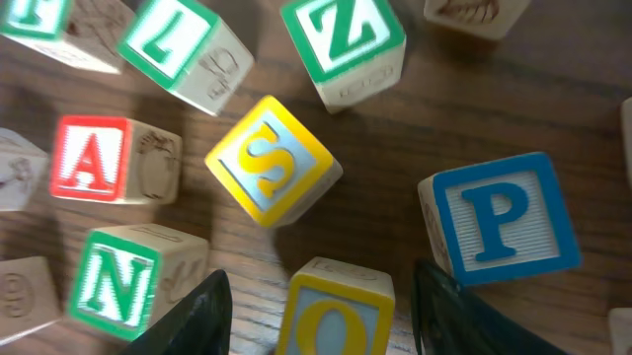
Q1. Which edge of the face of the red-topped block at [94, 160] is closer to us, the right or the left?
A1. right

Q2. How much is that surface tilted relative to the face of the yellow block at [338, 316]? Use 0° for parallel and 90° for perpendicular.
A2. 1 deg

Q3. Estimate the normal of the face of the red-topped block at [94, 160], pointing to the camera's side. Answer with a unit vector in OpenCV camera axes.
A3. (-0.19, -0.08, -0.98)

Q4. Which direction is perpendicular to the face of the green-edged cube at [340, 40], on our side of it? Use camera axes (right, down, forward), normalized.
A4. (-0.19, -0.07, -0.98)

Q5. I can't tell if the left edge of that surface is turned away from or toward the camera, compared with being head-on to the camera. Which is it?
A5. away

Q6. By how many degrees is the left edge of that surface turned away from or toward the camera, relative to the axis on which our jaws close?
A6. away by 11 deg

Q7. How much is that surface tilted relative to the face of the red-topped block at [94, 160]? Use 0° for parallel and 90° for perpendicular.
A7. 1 deg

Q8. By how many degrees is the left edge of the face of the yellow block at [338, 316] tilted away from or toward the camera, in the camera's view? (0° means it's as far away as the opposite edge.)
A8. away by 7 deg

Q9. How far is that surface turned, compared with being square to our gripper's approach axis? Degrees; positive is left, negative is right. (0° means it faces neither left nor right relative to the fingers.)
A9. 12

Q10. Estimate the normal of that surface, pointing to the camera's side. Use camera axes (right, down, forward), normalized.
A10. (-0.18, -0.08, -0.98)

